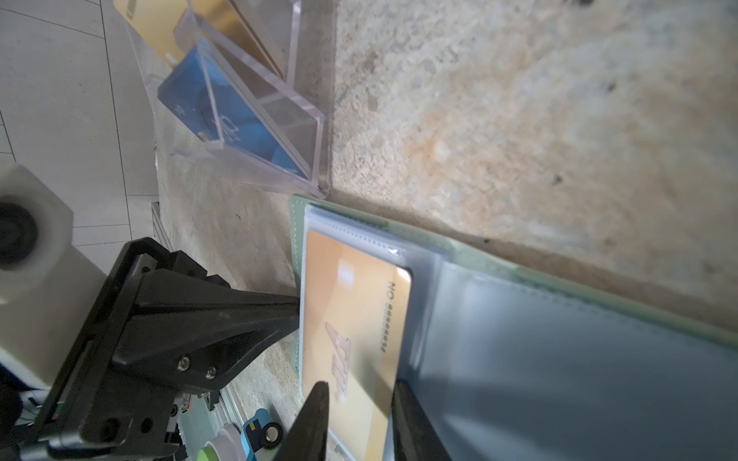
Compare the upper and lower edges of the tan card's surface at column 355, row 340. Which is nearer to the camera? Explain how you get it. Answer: Normal (right, down, forward): [-0.67, 0.08, -0.74]
Result: The upper edge
